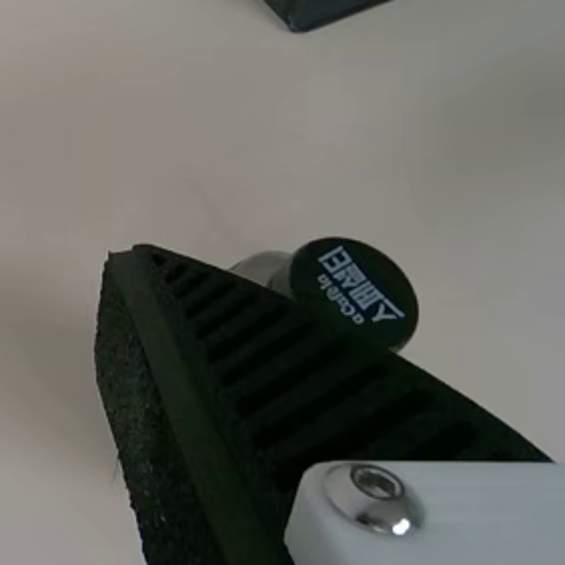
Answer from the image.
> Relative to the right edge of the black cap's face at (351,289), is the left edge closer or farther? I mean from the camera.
Closer
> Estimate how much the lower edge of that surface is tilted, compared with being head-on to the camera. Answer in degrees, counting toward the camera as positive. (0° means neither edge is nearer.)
27
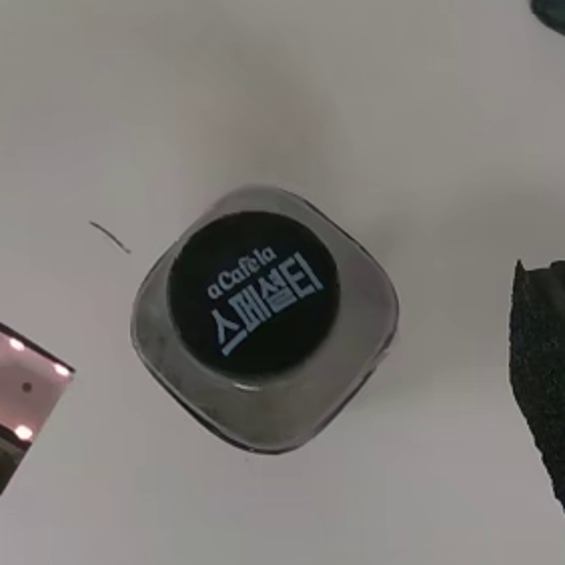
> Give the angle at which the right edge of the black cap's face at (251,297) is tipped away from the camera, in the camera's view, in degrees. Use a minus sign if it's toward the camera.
-2
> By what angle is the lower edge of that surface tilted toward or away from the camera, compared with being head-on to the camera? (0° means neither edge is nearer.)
7 degrees toward the camera
